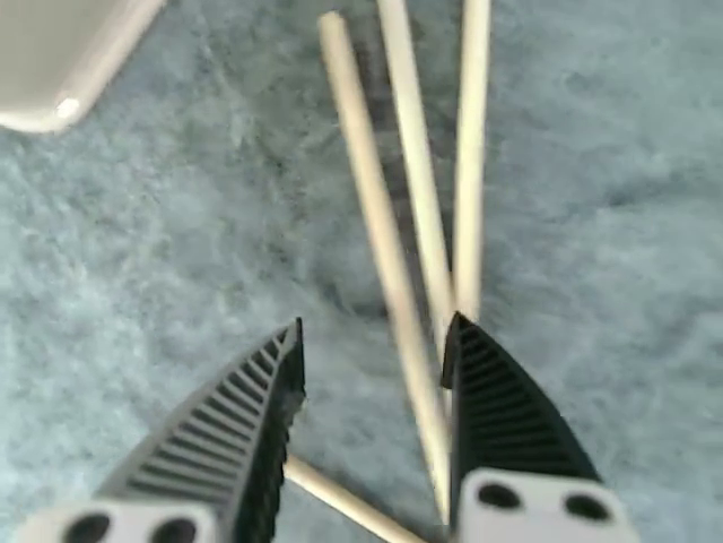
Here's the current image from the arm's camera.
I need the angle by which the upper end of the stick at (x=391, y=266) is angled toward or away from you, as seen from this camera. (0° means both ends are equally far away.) Toward by 12°.
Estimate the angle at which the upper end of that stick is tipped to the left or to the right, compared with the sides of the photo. Left by 14°.
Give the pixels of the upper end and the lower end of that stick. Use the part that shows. (x=328, y=13) and (x=454, y=520)
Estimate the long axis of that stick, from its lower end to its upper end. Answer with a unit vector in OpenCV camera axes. x=-0.25, y=-0.96, z=-0.15
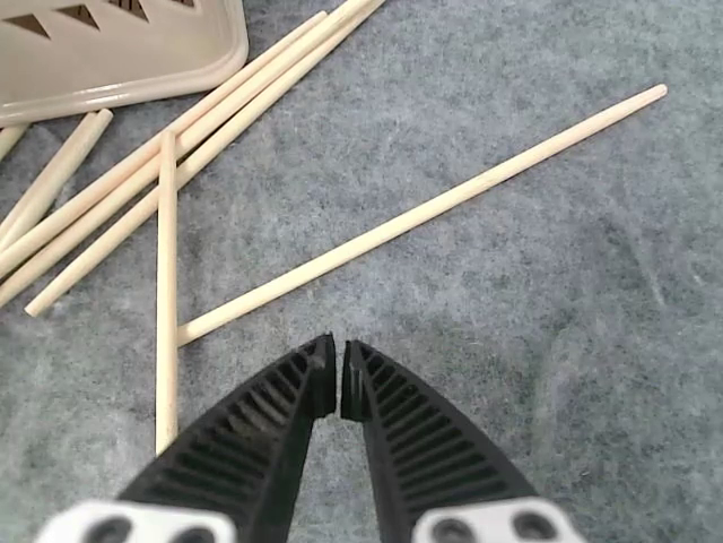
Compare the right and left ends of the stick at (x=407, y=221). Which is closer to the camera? Left.
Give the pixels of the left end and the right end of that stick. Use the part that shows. (x=176, y=339) and (x=666, y=88)
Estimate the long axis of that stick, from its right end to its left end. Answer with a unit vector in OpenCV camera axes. x=-0.88, y=0.46, z=-0.13
